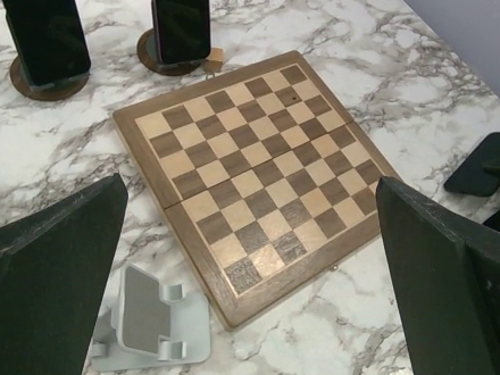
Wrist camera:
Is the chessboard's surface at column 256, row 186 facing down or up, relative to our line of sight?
Up.

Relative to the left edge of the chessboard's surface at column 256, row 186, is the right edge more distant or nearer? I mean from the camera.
More distant.

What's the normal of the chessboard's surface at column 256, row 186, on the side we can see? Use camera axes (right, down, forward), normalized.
(0.20, -0.44, -0.87)

